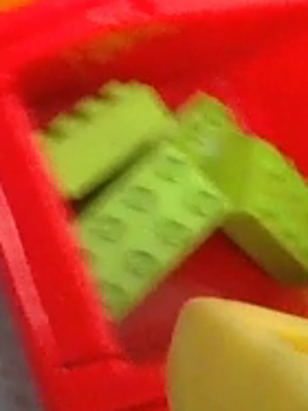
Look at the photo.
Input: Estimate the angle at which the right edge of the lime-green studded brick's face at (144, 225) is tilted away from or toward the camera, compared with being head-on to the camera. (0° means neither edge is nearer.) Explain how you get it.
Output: Normal (right, down, forward): [0.39, -0.12, -0.91]
Result: 23 degrees away
